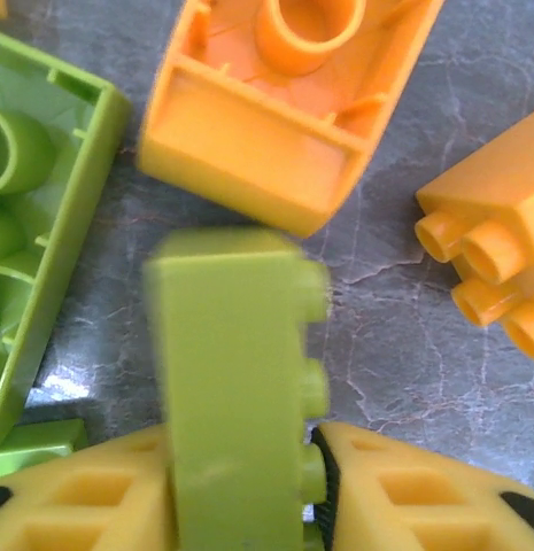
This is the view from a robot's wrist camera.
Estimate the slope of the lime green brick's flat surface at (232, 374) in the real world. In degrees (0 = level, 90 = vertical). 1 degree
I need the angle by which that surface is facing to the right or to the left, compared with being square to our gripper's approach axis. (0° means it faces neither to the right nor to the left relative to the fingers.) right by 7 degrees
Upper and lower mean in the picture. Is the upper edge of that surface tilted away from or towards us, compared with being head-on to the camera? towards
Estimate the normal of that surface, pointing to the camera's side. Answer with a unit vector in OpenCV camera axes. x=0.15, y=0.24, z=-0.96
